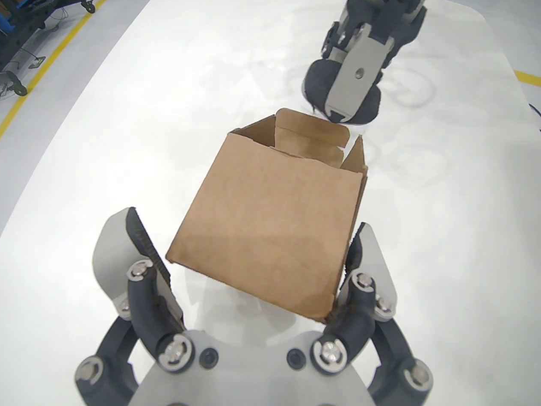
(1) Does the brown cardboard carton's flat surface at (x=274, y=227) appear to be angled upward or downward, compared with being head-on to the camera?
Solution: Upward
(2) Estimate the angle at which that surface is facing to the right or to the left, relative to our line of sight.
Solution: 3° to the right
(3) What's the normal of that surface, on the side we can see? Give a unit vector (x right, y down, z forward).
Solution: x=0.02, y=-0.42, z=-0.91
